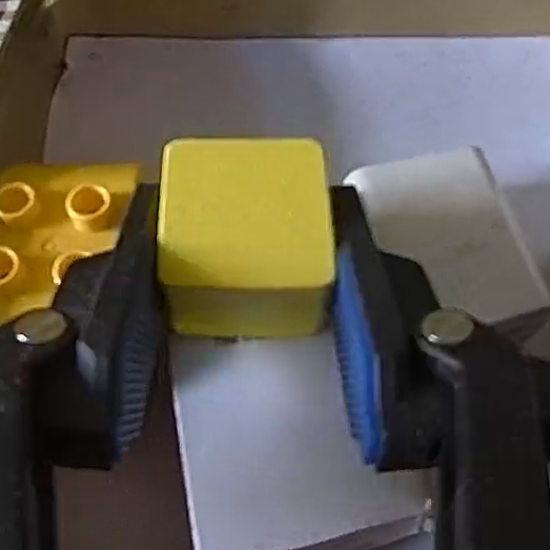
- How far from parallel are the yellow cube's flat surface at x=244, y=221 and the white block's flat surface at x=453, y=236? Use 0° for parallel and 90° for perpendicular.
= 5 degrees.
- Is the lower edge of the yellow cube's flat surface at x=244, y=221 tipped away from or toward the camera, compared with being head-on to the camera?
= Toward the camera.
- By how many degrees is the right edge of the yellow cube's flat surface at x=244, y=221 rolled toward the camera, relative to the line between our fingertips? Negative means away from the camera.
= 2
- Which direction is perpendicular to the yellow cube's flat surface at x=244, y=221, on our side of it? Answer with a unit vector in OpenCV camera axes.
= [0.02, -0.38, -0.92]
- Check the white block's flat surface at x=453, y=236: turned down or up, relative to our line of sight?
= Up.
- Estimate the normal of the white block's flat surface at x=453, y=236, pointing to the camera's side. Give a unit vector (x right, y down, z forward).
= [-0.01, -0.46, -0.89]
